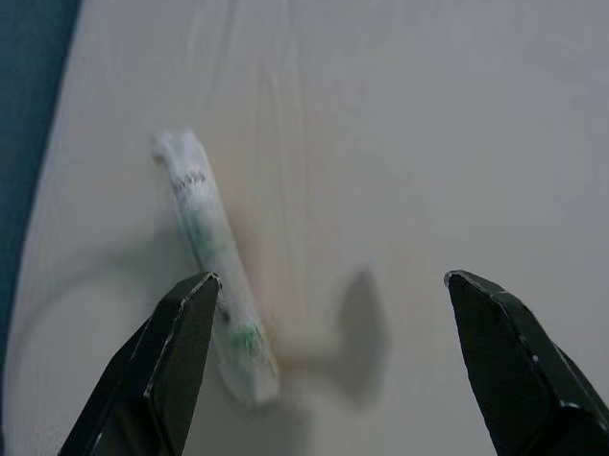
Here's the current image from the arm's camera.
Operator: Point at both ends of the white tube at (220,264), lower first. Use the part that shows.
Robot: (264,403) and (178,128)
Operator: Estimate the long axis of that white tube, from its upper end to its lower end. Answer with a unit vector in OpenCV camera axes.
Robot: [0.35, 0.88, -0.31]
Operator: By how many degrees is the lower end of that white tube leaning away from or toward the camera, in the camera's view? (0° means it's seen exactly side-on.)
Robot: toward by 19 deg
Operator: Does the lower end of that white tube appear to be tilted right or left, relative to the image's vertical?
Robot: right
